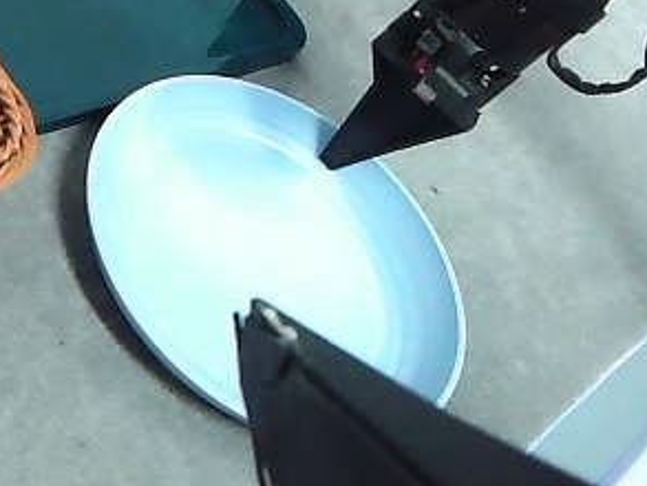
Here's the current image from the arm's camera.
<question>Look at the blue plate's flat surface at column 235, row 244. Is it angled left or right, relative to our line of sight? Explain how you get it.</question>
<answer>Normal (right, down, forward): x=0.57, y=-0.52, z=-0.63
Result: right</answer>
